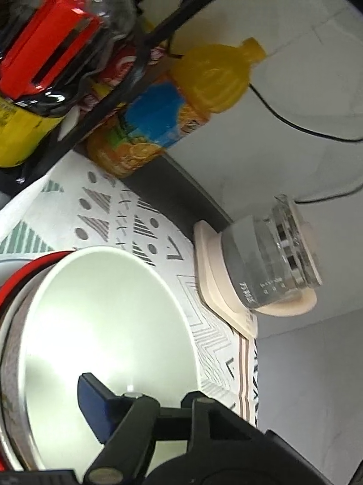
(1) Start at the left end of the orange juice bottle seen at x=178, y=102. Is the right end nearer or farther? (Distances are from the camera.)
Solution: Nearer.
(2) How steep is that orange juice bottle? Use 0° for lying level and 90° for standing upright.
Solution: 84°.
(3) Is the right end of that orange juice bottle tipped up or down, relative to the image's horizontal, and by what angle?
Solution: 38° up.
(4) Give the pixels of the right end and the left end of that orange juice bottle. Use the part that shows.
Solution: x=258, y=43 and x=98, y=168
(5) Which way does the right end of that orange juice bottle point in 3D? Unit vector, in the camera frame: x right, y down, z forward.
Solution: [0.82, -0.43, -0.38]
